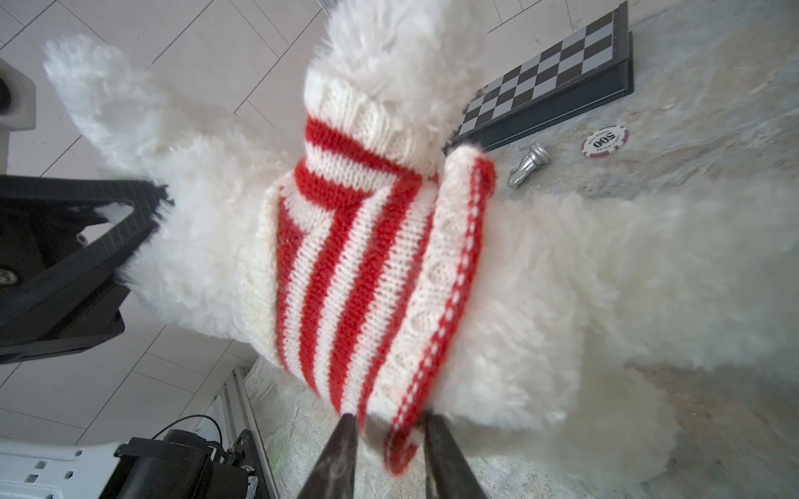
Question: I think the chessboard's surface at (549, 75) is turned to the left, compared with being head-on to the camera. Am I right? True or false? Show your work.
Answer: Normal (right, down, forward): x=-0.62, y=-0.58, z=-0.53
Result: true

